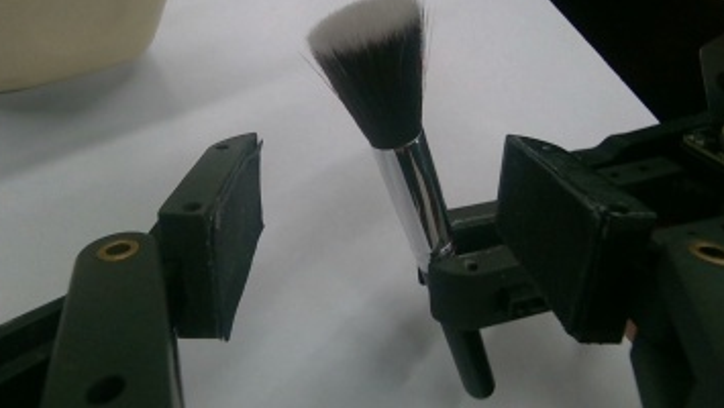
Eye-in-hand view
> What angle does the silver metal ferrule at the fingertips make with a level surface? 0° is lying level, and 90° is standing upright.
36 degrees.
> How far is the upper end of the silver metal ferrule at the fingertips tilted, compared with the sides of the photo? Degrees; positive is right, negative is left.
-17
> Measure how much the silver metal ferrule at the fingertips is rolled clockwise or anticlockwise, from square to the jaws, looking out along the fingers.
20 degrees anticlockwise.
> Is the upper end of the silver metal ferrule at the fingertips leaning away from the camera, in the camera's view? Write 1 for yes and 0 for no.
0
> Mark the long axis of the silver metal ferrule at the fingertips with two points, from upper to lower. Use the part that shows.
x=399, y=140 and x=438, y=266
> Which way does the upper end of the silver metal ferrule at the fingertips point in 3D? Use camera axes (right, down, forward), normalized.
x=-0.30, y=-0.76, z=-0.58
